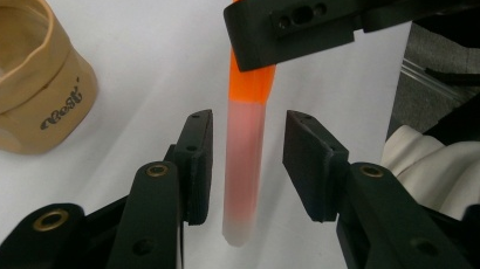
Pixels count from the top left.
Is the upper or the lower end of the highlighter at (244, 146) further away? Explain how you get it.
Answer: Ends: upper (252, 52); lower (236, 245)
Axis, lower to upper (right, down, forward): [0.07, -0.93, -0.36]
Result: the lower end
